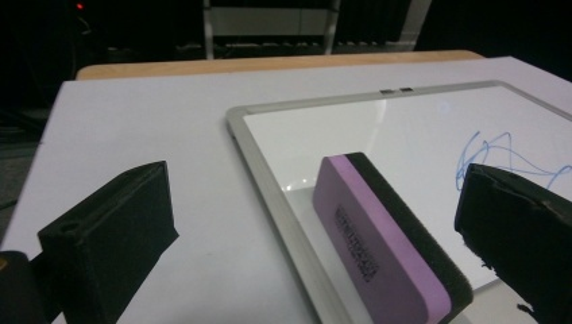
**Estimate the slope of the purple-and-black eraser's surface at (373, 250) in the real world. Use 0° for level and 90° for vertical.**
87 degrees

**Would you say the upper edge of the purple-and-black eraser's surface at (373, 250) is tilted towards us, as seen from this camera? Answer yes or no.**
yes

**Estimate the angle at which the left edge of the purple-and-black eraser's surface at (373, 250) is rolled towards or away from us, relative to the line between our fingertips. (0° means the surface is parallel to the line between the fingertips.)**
69 degrees away from us

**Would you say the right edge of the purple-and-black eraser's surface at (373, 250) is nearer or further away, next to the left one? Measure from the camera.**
nearer

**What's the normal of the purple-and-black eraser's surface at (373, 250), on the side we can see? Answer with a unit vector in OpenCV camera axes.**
[-0.93, 0.12, -0.34]

